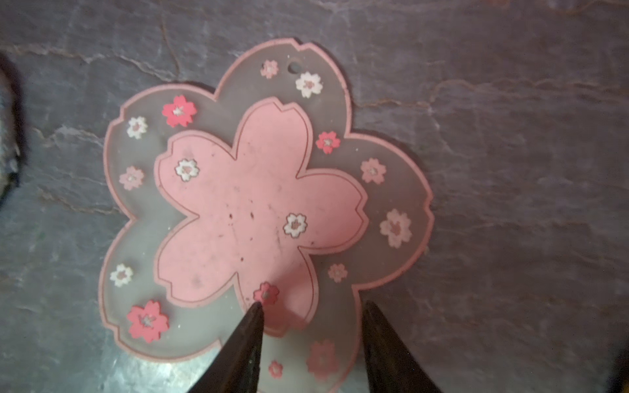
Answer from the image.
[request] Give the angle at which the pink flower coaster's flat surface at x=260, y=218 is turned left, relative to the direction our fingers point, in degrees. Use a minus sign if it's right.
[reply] 2
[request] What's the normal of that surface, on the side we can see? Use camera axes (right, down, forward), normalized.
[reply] [-0.01, -0.06, -1.00]
